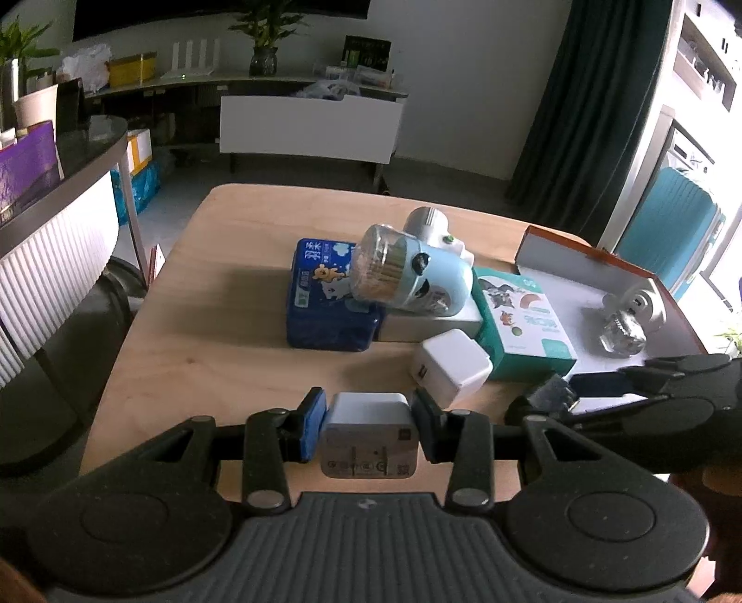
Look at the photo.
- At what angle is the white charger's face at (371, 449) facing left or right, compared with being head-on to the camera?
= 1 degree right
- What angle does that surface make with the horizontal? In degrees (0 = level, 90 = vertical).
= 60 degrees
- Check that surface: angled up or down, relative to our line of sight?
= down
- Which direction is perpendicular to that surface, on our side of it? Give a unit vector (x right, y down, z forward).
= x=0.02, y=0.18, z=-0.98
